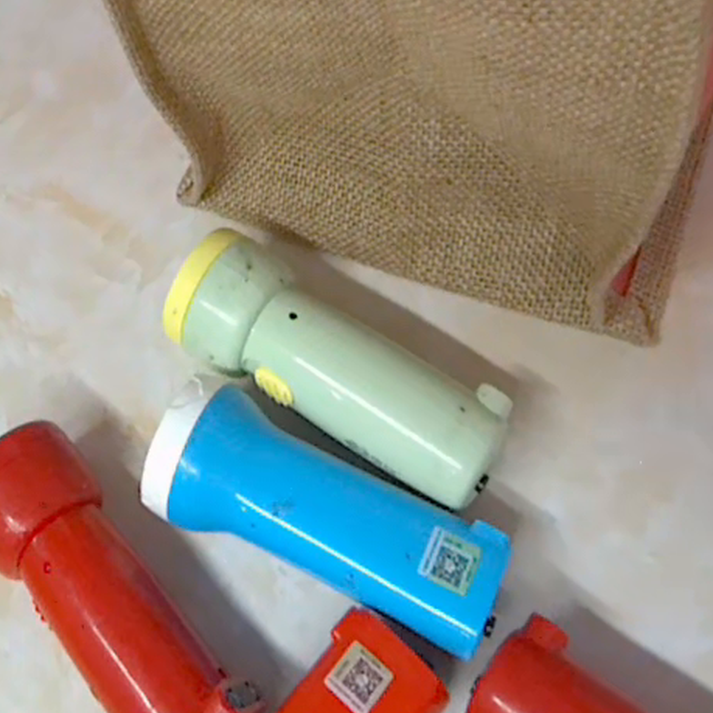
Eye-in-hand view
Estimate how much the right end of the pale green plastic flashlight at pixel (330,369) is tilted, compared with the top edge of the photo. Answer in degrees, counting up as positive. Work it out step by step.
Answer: Ends: right (487,475); left (181,268)
Result: -34
